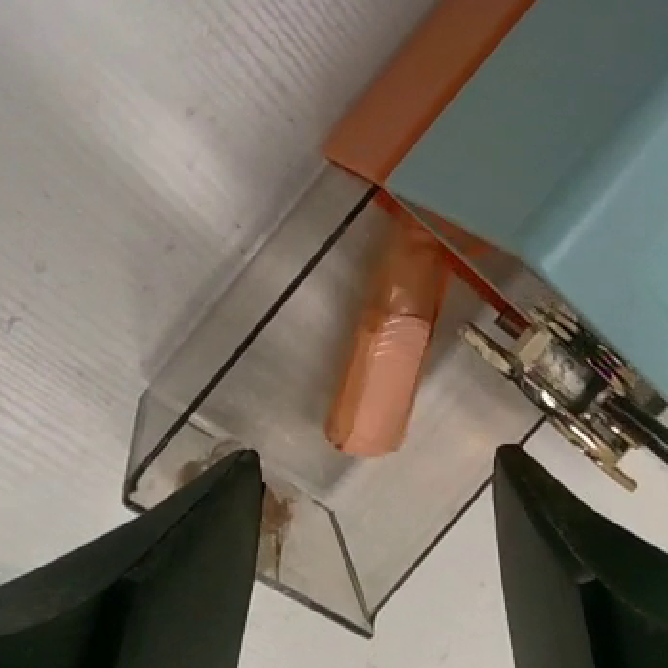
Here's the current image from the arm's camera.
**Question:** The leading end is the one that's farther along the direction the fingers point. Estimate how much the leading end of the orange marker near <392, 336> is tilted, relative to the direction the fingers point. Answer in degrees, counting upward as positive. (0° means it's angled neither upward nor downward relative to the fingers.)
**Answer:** 51

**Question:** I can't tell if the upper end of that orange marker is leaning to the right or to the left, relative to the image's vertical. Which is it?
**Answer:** Right.

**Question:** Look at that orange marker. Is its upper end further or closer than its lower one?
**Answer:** Closer.

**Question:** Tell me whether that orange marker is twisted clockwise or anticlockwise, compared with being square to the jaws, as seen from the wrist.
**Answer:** Clockwise.

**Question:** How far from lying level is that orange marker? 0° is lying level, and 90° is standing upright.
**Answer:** 5°.

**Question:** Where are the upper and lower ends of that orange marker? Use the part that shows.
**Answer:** <426, 215> and <359, 456>

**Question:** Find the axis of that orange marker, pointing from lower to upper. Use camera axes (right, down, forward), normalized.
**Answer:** (0.25, -0.95, -0.17)

